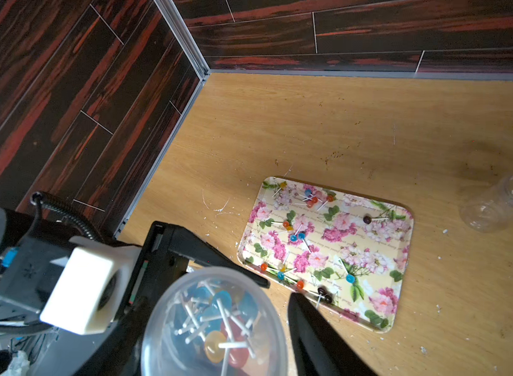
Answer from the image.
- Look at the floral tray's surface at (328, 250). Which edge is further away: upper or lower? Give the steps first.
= Normal (right, down, forward): (-0.28, -0.38, -0.88)
Result: upper
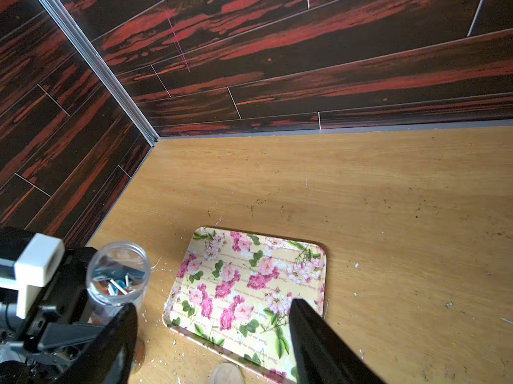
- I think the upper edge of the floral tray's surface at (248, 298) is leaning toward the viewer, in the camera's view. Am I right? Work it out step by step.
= Normal (right, down, forward): (-0.27, -0.58, -0.77)
Result: nope
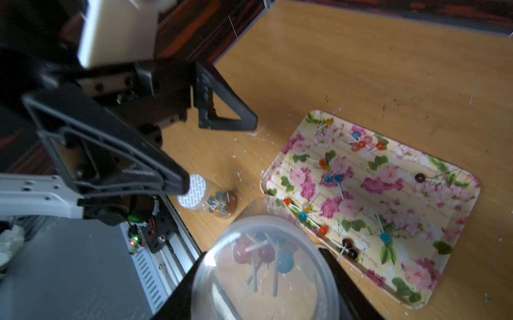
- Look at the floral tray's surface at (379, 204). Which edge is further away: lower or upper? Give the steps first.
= Normal (right, down, forward): (-0.33, -0.40, -0.85)
Result: upper
